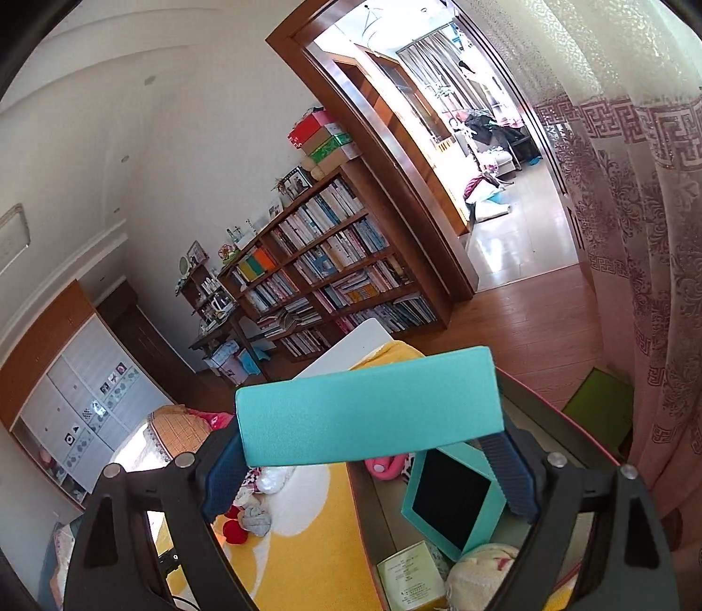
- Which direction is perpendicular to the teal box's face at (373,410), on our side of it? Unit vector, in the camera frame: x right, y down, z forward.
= x=-0.11, y=-0.26, z=-0.96
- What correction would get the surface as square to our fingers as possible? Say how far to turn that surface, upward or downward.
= turn it downward by 27 degrees
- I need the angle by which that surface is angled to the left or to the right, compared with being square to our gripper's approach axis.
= to the left by 3 degrees
